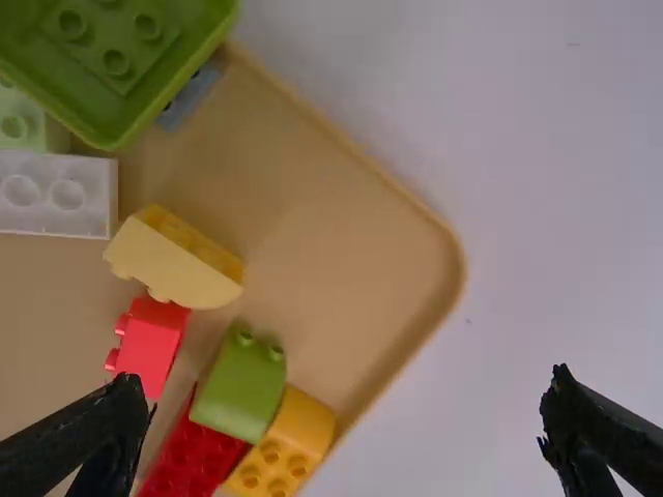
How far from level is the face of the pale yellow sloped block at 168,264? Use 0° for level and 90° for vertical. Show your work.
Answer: Normal (right, down, forward): (0.12, 0.22, -0.97)
Up: (0.14, 0.26, -0.96)
Result: 2 deg
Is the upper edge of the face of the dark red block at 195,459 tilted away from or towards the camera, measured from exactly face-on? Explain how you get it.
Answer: Normal (right, down, forward): (0.07, 0.19, -0.98)
Result: towards
